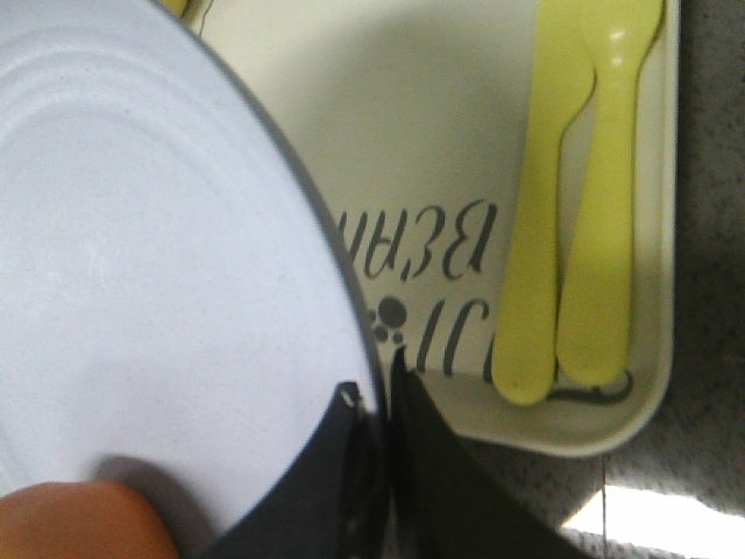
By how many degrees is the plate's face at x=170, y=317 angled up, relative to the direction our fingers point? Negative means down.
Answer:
9
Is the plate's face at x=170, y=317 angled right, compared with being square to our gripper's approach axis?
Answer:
no
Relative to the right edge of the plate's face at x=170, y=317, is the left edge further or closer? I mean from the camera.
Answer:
further
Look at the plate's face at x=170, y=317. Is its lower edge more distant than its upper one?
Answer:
yes
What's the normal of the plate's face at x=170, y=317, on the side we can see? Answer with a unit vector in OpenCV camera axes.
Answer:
(-0.47, 0.21, -0.86)
